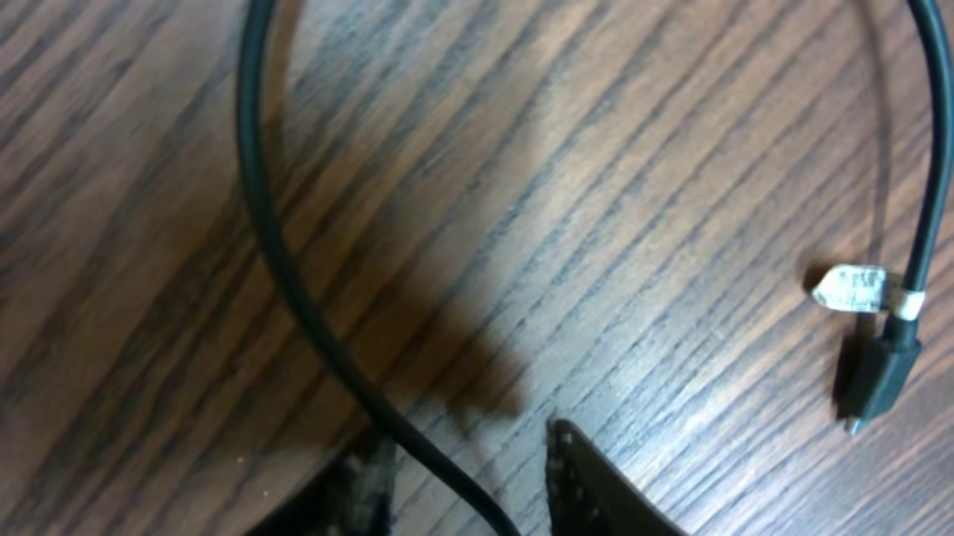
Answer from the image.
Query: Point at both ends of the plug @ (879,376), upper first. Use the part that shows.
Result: (913,319) and (847,431)
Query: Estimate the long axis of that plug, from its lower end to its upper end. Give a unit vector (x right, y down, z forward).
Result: (0.16, -0.91, -0.38)
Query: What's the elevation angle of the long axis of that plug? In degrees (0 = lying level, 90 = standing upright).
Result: 10 degrees.
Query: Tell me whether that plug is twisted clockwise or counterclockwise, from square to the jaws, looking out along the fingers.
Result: Clockwise.
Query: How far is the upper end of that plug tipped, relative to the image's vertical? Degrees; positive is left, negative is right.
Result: -30
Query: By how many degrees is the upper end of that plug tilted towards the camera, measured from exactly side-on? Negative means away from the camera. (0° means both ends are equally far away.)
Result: 20
